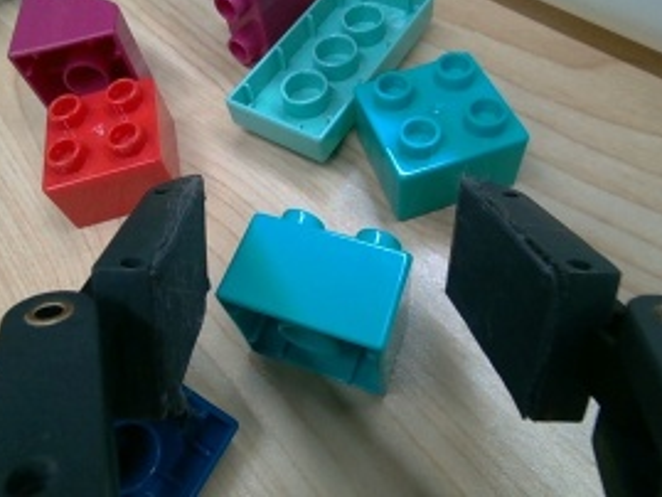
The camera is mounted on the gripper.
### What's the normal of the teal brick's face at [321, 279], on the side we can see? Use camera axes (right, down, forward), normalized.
x=-0.08, y=-0.48, z=-0.88

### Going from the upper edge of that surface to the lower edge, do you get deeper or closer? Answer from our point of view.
Closer.

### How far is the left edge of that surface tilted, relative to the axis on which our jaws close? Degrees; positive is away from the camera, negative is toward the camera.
9

